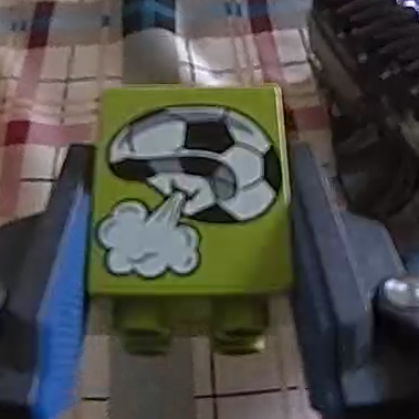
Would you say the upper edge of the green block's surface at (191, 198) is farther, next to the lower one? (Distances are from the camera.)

yes

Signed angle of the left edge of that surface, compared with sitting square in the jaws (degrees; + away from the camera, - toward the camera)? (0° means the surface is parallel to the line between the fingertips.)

2

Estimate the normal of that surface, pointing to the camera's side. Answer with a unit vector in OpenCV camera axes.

(0.01, -0.39, -0.92)

